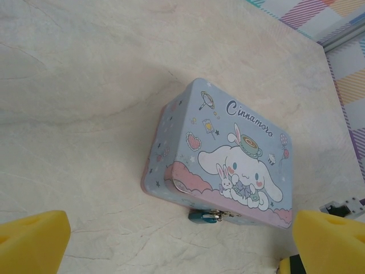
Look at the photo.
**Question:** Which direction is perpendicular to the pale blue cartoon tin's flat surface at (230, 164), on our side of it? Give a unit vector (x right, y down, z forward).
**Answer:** [0.54, -0.27, -0.80]

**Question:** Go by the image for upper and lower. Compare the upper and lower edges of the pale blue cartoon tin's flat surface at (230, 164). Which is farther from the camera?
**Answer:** The upper edge.

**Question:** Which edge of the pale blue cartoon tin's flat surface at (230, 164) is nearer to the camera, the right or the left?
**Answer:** The left edge.

